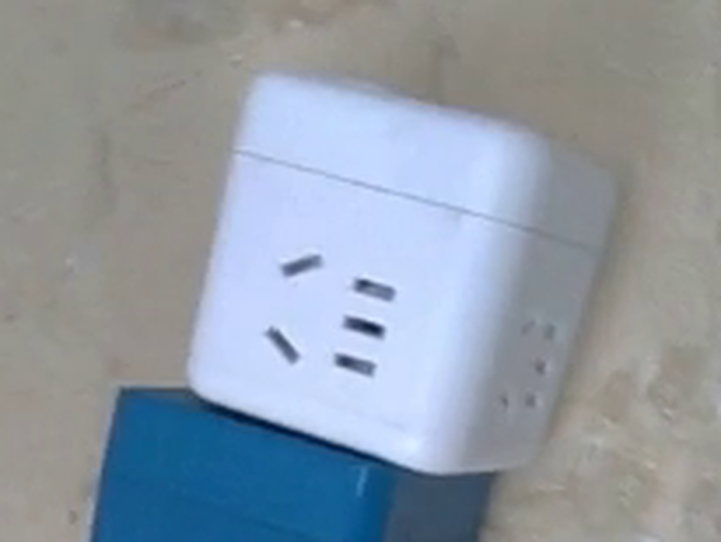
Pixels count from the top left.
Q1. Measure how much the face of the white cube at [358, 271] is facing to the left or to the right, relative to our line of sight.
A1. to the left by 24°

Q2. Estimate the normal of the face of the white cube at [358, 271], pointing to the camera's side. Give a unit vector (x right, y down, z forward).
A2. (-0.41, -0.07, -0.91)

